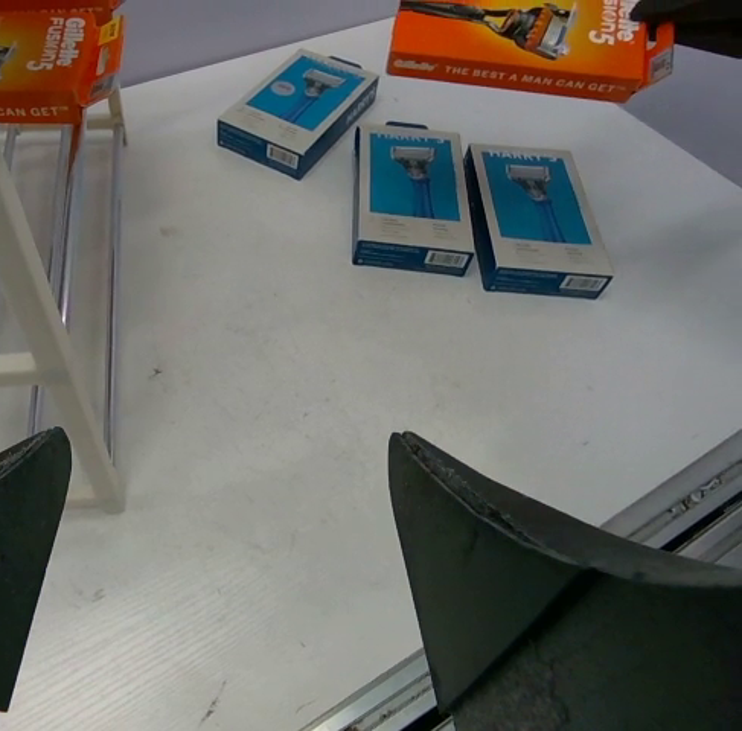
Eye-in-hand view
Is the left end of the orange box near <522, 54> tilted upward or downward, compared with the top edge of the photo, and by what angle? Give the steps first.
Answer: Ends: left <391, 47>; right <673, 62>
Result: Up by 3°
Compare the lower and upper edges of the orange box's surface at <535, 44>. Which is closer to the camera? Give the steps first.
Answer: Normal (right, down, forward): (0.10, -0.31, -0.95)
Result: Lower
